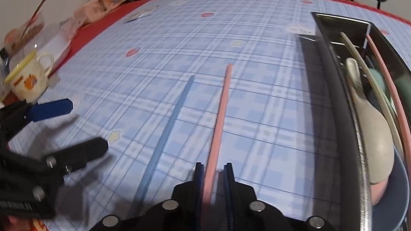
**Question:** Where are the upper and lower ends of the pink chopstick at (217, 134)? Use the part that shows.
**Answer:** (229, 63) and (204, 204)

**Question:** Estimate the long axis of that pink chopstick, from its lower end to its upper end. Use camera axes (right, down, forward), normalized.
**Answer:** (0.18, -0.76, 0.63)

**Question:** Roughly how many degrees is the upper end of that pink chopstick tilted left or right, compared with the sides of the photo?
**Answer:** right by 10 degrees

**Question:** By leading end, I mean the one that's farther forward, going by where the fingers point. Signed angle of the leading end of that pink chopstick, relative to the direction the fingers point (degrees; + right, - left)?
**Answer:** 11

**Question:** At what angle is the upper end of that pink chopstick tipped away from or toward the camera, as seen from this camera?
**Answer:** away by 40 degrees

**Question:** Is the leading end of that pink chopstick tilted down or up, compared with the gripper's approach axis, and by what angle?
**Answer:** up by 36 degrees

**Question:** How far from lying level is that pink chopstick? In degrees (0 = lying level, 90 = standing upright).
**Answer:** 1 degree

